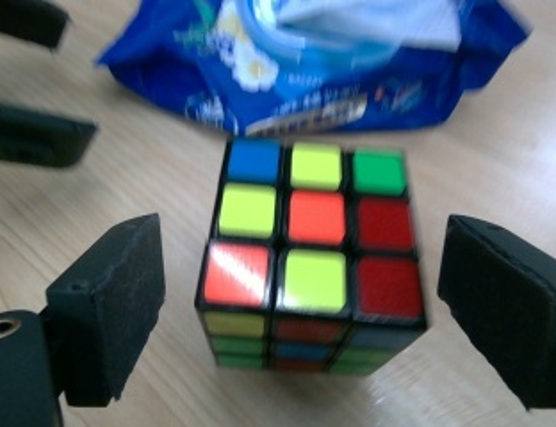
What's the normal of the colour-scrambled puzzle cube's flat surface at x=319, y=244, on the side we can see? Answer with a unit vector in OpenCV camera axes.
(0.04, -0.55, -0.84)
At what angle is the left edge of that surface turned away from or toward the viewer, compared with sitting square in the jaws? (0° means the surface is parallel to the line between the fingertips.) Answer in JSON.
{"direction": "toward", "degrees": 1}
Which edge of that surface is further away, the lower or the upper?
the upper edge
